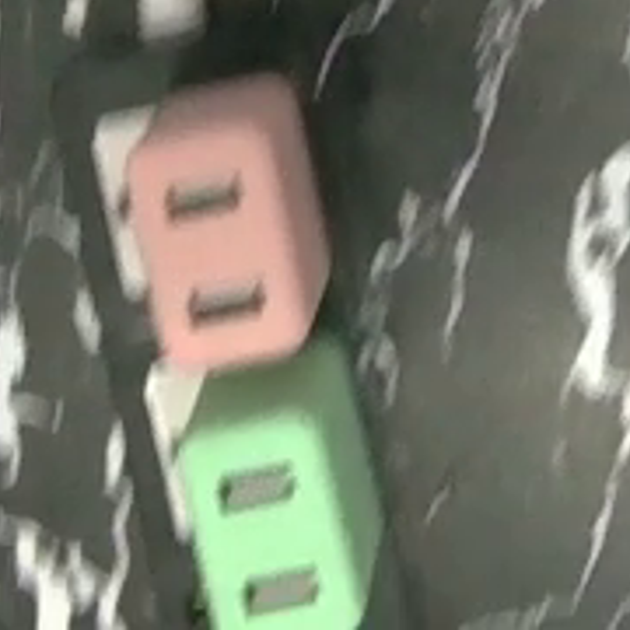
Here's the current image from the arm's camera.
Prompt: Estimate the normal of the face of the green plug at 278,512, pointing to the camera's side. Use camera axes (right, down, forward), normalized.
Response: (-0.07, 0.27, -0.96)

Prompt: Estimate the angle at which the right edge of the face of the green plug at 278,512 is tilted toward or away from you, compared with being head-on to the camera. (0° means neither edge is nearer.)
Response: toward by 5 degrees

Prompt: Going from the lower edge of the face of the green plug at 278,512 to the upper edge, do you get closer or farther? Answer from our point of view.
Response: closer

